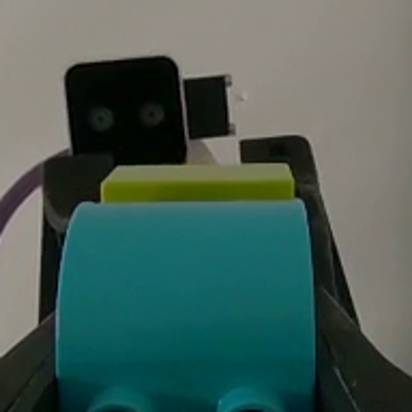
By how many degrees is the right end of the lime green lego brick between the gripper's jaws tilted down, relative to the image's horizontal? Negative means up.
-1

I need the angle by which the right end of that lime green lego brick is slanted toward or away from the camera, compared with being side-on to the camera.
2° toward

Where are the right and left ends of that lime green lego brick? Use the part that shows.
column 292, row 180 and column 101, row 184

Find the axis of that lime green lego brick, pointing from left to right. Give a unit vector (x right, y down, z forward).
(1.00, -0.02, -0.02)

